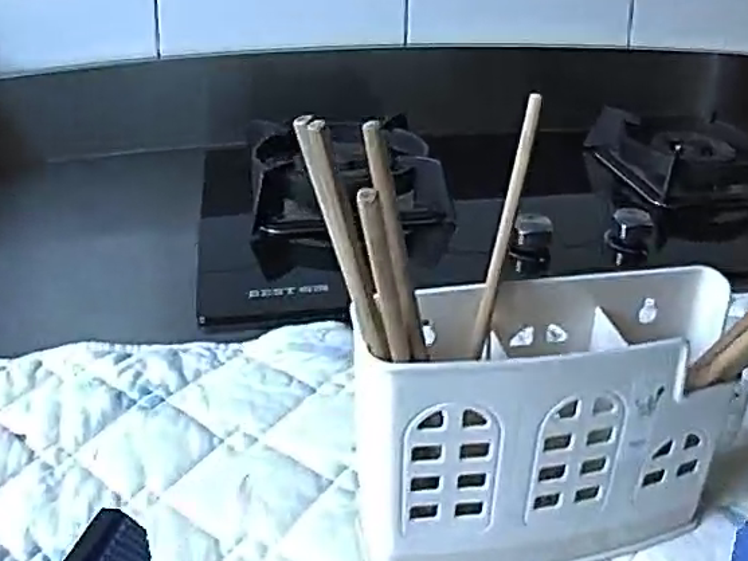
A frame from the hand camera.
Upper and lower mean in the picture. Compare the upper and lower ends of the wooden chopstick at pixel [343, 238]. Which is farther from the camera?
Lower
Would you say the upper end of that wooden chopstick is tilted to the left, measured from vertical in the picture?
Yes
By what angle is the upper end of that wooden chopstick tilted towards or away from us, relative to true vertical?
Towards by 2 deg
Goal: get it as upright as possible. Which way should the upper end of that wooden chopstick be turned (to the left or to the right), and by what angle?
Turn it right by 15 deg
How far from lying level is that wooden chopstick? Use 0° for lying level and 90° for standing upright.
75 deg
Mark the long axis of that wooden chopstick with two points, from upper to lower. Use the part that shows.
[303, 116] and [384, 360]
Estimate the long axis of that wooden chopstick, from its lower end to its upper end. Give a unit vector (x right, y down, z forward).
x=-0.26, y=-0.83, z=-0.50
